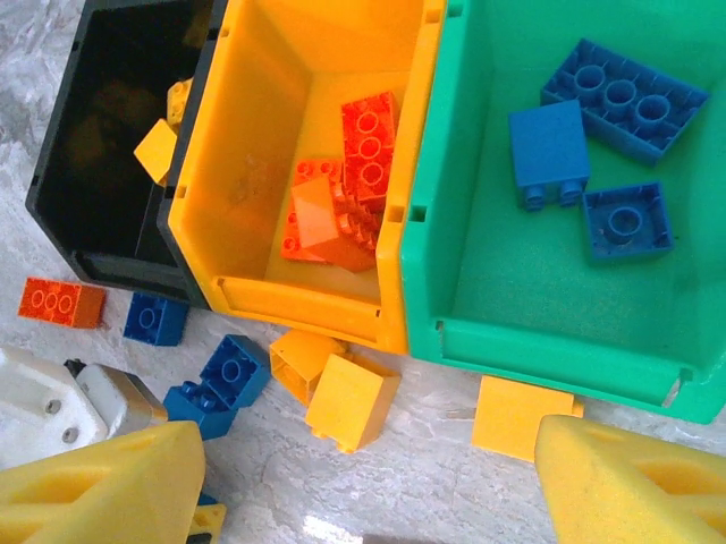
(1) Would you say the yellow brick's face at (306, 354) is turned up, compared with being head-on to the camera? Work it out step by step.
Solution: Normal (right, down, forward): (0.09, -0.68, -0.73)
Result: yes
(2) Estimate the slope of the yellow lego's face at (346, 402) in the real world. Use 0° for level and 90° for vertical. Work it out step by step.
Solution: Normal (right, down, forward): (-0.36, -0.18, -0.92)
Up: (-0.38, -0.16, -0.91)
Result: 2 degrees
